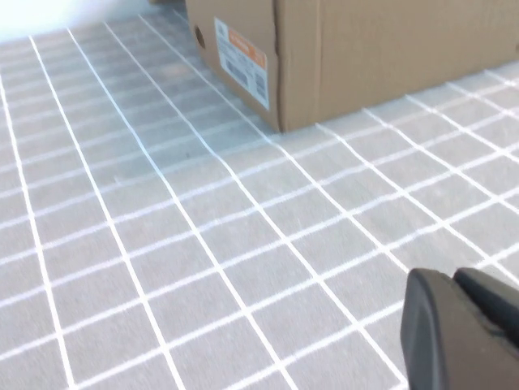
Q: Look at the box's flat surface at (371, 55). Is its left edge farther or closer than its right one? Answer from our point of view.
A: closer
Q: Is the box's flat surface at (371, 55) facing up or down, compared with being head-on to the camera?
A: down
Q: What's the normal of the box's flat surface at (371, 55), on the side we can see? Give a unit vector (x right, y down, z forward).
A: [0.44, 0.56, -0.70]
